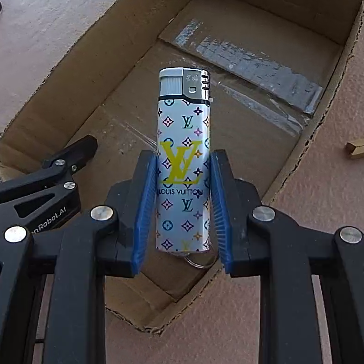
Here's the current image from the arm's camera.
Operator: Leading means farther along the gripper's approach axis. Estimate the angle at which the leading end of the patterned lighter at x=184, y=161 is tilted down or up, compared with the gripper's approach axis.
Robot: up by 60 degrees
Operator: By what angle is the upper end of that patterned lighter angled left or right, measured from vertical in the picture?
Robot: right by 1 degree
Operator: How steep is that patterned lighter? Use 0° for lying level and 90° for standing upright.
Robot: 14 degrees
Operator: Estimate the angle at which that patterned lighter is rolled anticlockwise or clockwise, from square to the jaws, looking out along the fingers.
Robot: 0 degrees
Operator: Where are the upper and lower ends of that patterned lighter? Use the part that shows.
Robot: x=185, y=67 and x=183, y=253
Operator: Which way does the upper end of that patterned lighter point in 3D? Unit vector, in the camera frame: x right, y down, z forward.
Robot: x=0.01, y=-1.00, z=-0.07
